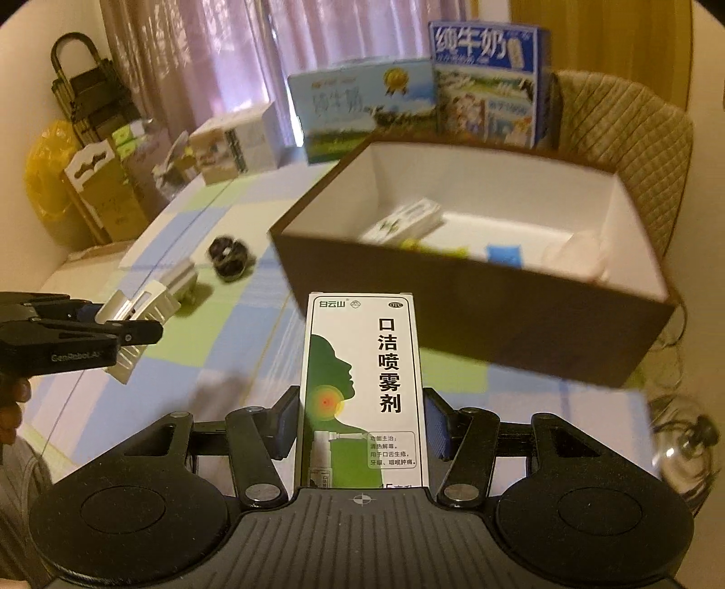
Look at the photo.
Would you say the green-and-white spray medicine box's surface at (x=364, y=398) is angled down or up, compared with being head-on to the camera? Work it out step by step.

Normal (right, down, forward): x=0.02, y=-0.62, z=-0.79
Result: up

